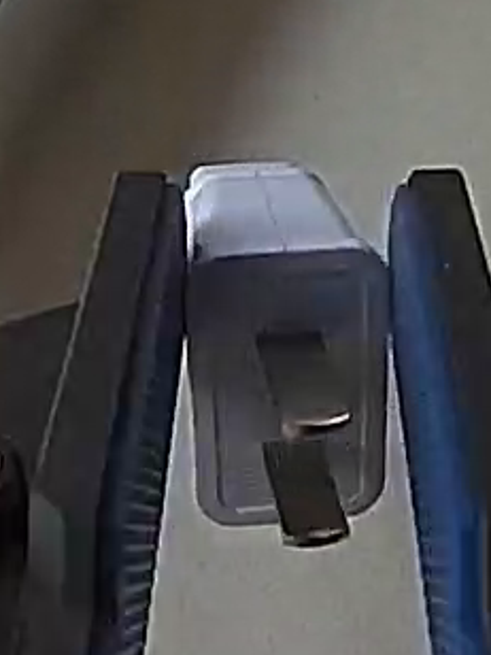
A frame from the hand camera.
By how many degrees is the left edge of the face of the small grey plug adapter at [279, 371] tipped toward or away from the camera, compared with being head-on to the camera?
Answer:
Away from the camera by 6°.
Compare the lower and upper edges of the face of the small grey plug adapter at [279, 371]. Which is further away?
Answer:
The lower edge.
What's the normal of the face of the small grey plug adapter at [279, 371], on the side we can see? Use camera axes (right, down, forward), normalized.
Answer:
(-0.11, 0.49, -0.87)
